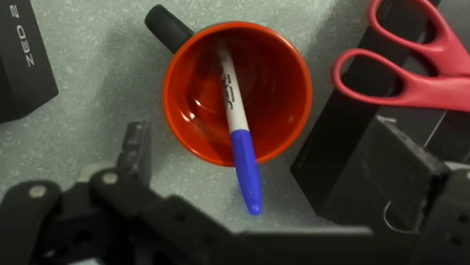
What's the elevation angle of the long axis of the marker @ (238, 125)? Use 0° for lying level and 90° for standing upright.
47 degrees
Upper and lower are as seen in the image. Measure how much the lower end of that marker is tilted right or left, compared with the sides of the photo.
right by 11 degrees
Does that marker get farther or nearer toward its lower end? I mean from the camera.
nearer
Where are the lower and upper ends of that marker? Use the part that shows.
(254, 215) and (222, 40)
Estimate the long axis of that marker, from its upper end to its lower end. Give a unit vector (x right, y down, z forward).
x=0.15, y=0.86, z=-0.48
